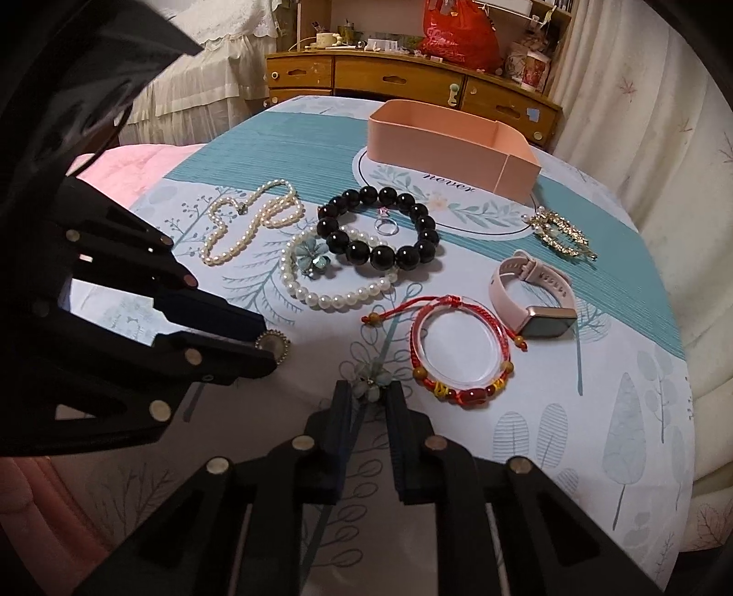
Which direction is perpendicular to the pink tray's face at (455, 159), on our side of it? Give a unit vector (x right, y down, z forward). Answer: x=-0.29, y=0.77, z=-0.57
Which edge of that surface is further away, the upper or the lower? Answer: lower
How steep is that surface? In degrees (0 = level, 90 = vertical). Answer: 89 degrees
